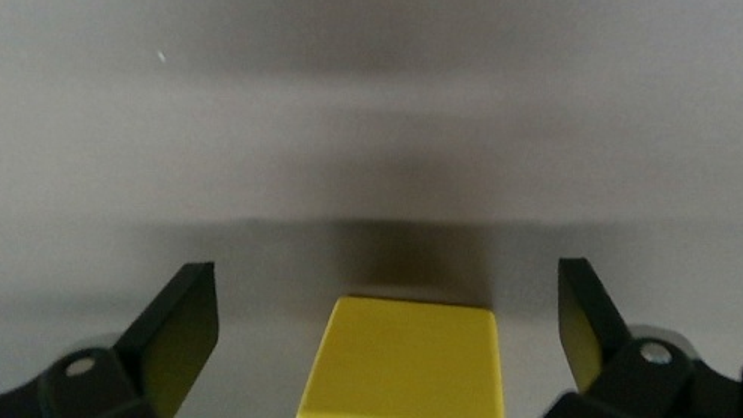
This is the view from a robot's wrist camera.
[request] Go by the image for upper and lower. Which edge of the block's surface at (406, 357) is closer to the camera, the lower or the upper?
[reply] lower
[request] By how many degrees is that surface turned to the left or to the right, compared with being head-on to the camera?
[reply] 5 degrees right
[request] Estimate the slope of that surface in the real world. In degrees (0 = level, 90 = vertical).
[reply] 87 degrees
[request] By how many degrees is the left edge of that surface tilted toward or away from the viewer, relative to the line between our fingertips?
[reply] 5 degrees toward
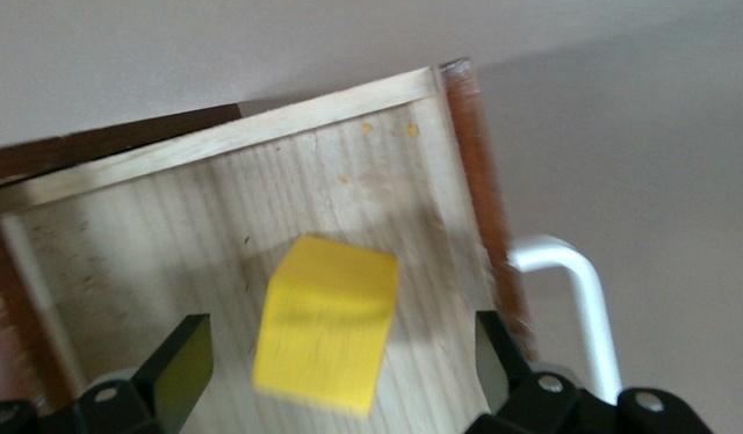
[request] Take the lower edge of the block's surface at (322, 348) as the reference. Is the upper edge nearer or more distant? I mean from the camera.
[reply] nearer
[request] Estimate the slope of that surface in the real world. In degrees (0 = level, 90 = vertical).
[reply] 2 degrees
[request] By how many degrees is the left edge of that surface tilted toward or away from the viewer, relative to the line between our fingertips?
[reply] 8 degrees away
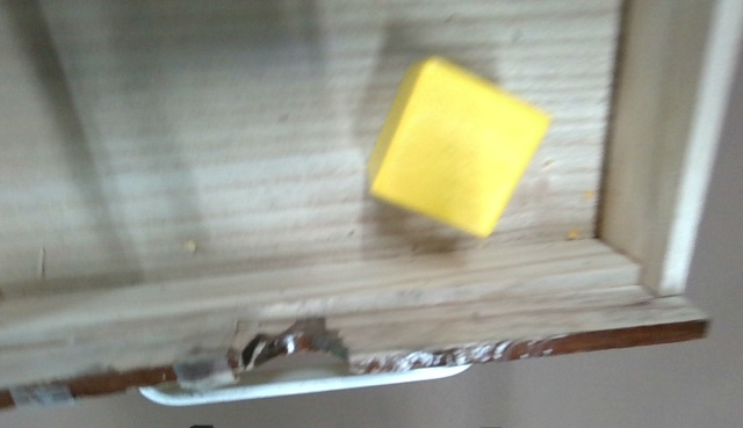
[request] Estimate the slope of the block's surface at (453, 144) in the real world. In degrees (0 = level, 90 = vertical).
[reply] 2 degrees
